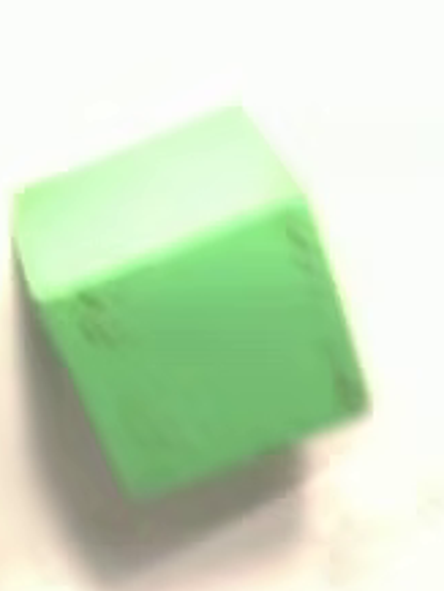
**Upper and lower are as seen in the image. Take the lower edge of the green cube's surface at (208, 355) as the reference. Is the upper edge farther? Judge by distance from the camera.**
Nope

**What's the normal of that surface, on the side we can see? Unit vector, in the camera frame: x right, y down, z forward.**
[0.24, 0.45, -0.86]

